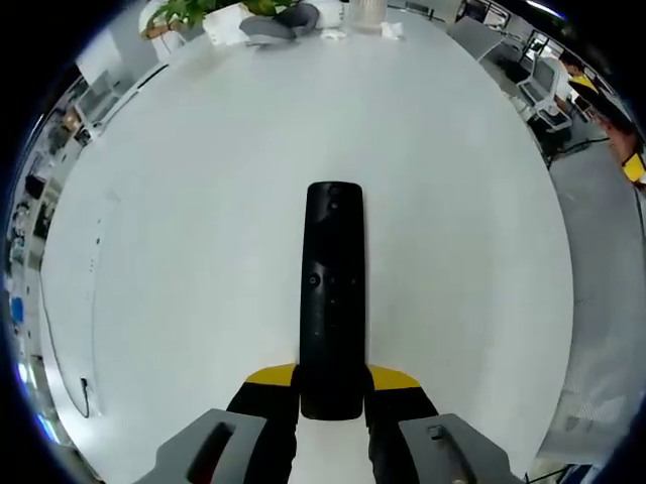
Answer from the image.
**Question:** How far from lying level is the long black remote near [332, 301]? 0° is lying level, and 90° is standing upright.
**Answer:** 1 deg

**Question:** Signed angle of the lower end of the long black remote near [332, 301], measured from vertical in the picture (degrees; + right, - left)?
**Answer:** 1

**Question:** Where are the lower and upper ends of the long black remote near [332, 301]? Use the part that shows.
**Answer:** [334, 420] and [330, 181]

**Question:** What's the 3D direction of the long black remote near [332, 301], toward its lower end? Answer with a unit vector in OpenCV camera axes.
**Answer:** [0.00, 0.95, -0.30]

